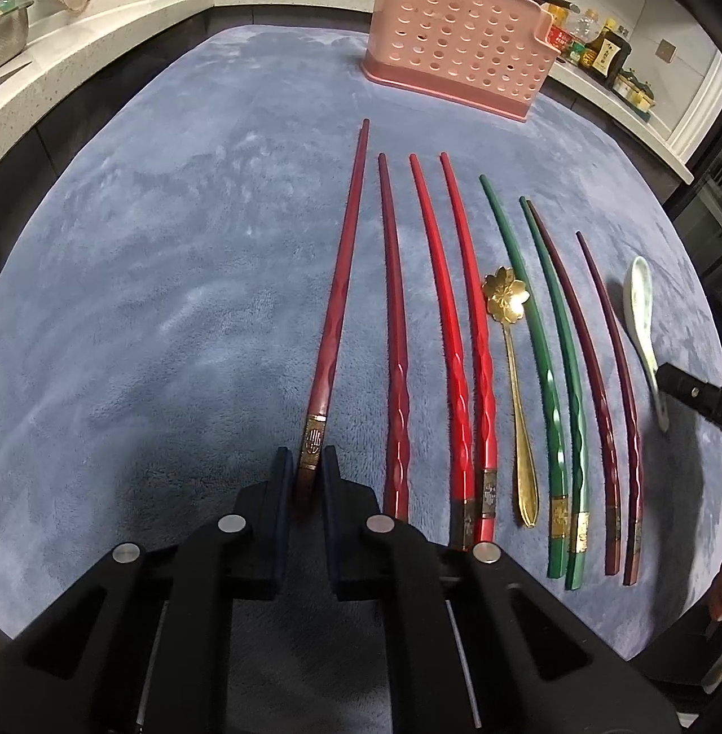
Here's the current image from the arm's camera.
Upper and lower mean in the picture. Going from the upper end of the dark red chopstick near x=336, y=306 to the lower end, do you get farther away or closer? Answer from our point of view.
closer
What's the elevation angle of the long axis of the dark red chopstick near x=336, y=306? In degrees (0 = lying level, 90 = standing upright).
0°
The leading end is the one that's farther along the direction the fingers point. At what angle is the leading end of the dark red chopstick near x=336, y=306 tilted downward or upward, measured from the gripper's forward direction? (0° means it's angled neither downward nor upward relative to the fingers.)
54° up
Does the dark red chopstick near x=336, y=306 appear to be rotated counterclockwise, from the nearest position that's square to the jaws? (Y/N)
N
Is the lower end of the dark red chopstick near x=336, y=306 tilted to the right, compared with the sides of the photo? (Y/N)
N
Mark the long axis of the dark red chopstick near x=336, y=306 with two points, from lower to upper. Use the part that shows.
x=303, y=493 and x=365, y=119
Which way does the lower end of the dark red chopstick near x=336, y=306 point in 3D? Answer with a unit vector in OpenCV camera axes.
(-0.12, 0.92, -0.38)
